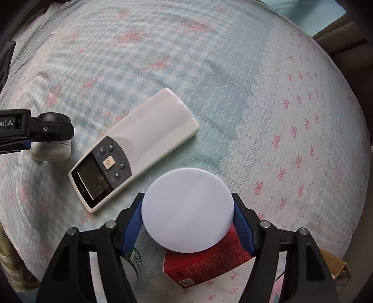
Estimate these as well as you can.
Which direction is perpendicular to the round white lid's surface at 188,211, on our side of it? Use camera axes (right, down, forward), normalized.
x=0.02, y=-0.08, z=-1.00
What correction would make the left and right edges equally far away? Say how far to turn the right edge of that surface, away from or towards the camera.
turn it towards the camera by 2°
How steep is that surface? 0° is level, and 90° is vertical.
1°
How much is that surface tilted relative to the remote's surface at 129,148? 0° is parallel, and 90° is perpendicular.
1°
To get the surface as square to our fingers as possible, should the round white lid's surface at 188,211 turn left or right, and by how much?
turn it left by 1°
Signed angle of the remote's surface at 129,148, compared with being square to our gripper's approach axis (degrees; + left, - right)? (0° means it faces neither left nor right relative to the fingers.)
-1
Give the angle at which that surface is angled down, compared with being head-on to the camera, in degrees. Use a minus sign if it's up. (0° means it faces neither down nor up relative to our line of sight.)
-5
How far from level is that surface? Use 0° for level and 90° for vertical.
1°
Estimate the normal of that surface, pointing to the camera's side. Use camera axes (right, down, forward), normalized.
x=0.02, y=-0.06, z=-1.00
